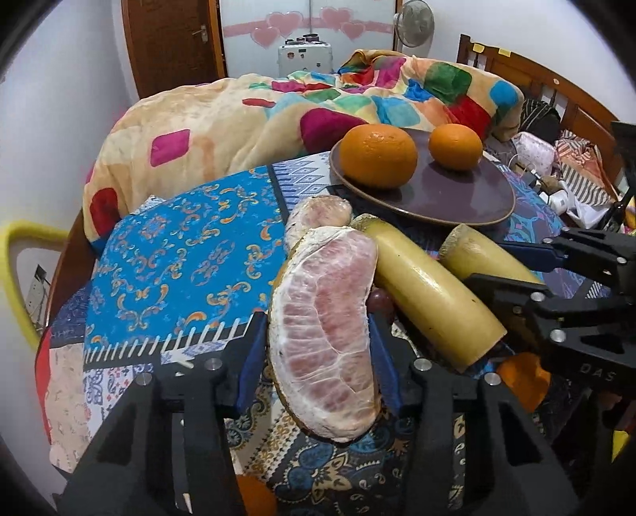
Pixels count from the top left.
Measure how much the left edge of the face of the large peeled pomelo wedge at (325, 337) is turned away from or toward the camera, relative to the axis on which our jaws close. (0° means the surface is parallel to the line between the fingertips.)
Toward the camera by 2°.
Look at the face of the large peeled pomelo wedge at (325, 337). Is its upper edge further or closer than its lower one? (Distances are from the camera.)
Further.
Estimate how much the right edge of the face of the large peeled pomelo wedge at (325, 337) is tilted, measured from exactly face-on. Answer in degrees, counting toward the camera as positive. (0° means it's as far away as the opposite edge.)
-5
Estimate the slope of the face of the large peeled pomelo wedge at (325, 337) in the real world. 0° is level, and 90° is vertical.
12°.
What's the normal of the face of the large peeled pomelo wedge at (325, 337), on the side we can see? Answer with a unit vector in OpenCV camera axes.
[0.05, -0.47, -0.88]
